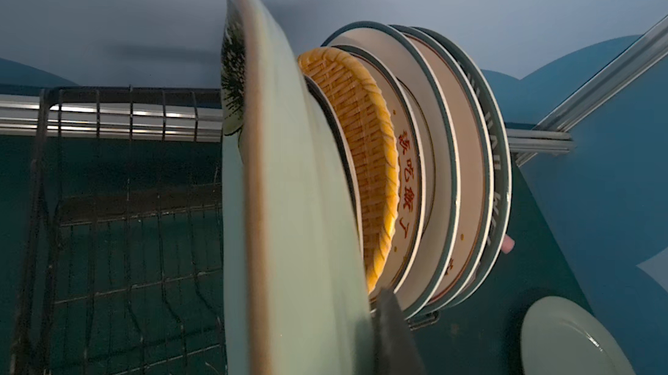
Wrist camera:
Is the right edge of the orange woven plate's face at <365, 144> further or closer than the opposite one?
Closer
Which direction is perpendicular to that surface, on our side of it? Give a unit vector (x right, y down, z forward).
(-0.74, -0.03, -0.67)
